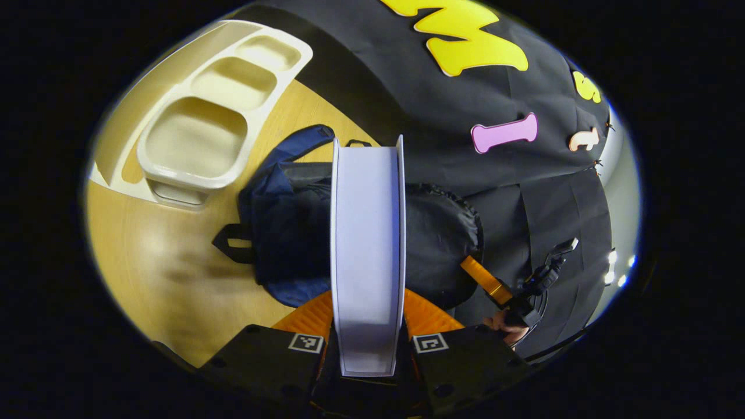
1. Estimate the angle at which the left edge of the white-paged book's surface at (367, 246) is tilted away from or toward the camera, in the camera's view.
0°.
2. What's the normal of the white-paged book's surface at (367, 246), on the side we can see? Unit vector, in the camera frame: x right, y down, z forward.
[0.03, -0.11, -0.99]
